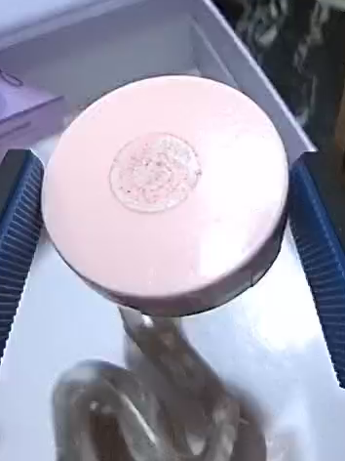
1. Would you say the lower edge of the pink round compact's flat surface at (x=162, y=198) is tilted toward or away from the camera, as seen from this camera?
toward
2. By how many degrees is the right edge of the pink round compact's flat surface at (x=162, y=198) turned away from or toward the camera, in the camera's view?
10 degrees toward
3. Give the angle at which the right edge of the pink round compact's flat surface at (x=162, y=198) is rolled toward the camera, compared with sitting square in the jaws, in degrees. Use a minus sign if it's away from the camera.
9
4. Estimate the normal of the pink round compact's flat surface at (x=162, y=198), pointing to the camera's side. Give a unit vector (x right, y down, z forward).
[-0.15, -0.38, -0.91]
